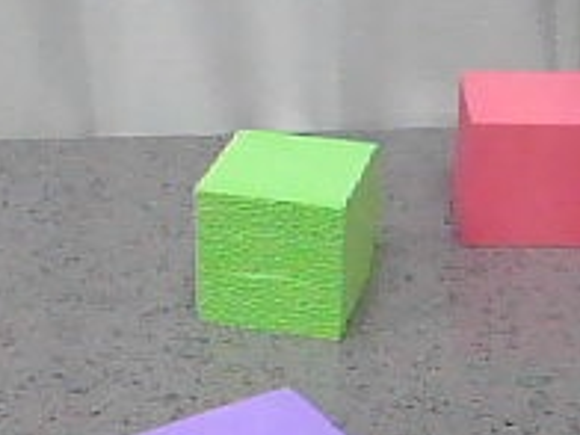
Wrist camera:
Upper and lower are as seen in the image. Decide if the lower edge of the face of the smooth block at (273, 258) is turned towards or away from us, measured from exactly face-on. away
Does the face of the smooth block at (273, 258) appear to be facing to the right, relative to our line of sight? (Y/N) N
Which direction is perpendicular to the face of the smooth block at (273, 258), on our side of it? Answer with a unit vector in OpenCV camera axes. [-0.26, 0.45, -0.85]
